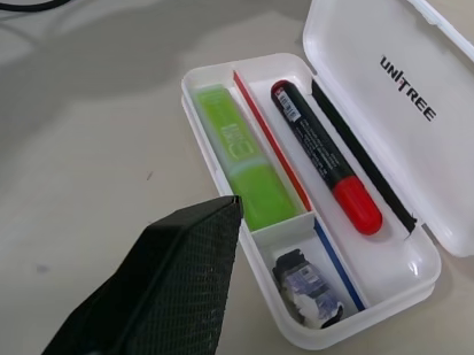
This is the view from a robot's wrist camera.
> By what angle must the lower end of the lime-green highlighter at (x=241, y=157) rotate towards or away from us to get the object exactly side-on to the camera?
Turn it 44° away from us.
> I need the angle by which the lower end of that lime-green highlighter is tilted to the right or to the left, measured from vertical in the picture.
28° right.
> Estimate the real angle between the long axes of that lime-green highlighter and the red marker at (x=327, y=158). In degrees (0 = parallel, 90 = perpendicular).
3°.
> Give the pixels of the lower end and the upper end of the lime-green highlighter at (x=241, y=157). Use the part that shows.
(x=277, y=224) and (x=204, y=87)
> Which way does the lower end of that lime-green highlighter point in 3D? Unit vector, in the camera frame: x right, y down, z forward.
[0.33, 0.68, -0.65]
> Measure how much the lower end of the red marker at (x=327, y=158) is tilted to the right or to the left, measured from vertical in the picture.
34° right.
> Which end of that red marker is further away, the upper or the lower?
Upper.
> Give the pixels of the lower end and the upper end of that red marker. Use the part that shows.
(x=377, y=231) and (x=276, y=82)
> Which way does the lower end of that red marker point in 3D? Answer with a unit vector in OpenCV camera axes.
[0.35, 0.70, -0.62]
